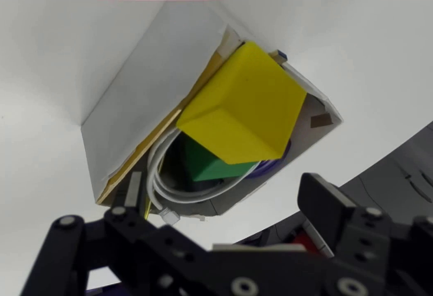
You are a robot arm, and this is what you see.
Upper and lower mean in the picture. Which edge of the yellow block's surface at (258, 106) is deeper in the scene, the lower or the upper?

Upper.

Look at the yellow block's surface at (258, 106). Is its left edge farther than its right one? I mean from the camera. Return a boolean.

False

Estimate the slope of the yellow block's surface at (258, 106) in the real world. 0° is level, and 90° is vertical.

55 degrees.

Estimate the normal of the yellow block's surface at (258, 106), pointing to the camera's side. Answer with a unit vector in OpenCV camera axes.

[0.56, -0.15, -0.81]

